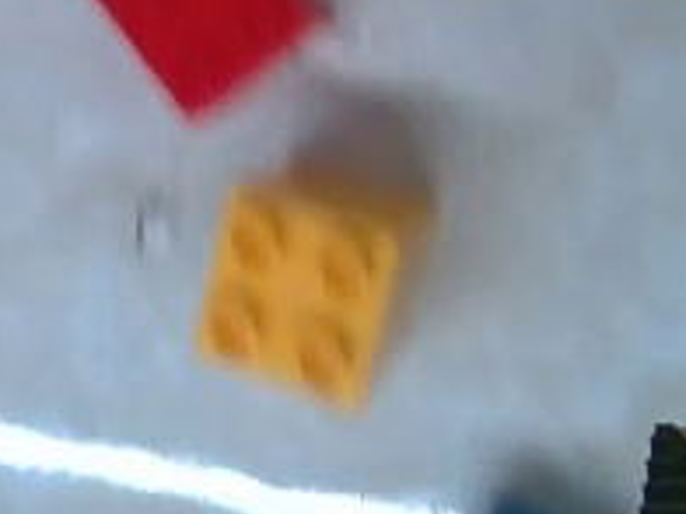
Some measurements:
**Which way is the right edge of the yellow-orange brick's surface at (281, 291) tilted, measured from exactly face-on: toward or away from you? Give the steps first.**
Normal (right, down, forward): x=-0.25, y=0.15, z=-0.96
Result: toward me

